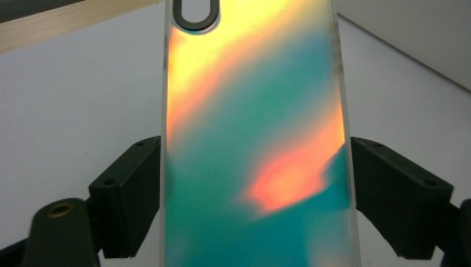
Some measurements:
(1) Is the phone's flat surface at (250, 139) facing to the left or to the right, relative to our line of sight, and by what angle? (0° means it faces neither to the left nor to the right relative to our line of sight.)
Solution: 6° to the right
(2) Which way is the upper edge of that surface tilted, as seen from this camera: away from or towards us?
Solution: away from us
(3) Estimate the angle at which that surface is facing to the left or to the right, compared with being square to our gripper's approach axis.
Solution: 2° to the right
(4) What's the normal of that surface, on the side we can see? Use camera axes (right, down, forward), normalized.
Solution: [0.04, -0.18, -0.98]
